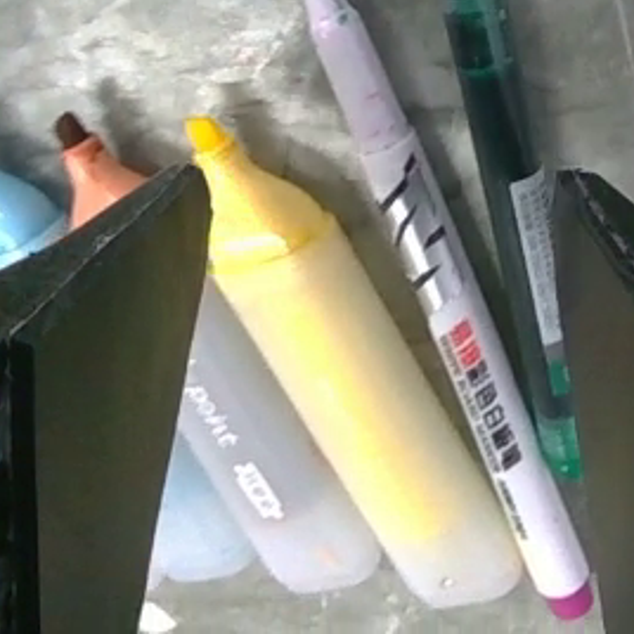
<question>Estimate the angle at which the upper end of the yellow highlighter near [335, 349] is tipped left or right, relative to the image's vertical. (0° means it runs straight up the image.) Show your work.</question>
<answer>Ends: upper [198, 114]; lower [487, 606]
Result: 30 degrees left</answer>
